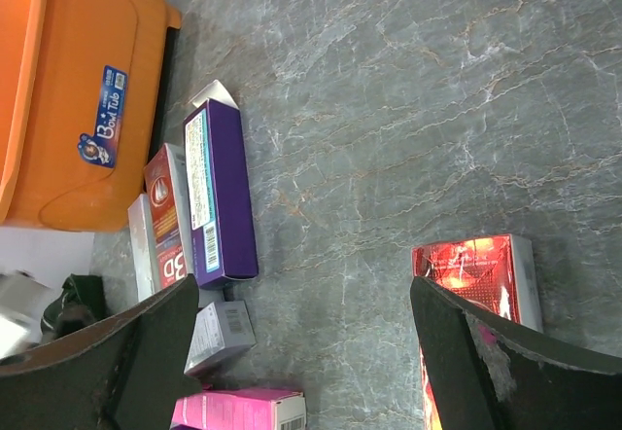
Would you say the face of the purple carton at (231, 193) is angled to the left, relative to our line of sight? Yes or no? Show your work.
Normal (right, down, forward): (0.67, -0.35, -0.65)
Result: No
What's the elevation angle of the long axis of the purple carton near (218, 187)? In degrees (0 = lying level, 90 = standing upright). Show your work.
Ends: lower (225, 286); upper (211, 81)
Axis, upper to lower (right, down, forward): (0.13, 0.94, -0.32)
Up: (-0.65, -0.15, -0.74)
Result: 1 degree
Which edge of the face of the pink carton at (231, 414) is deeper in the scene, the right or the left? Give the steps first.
Normal (right, down, forward): (-0.64, -0.21, -0.74)
Result: The left edge
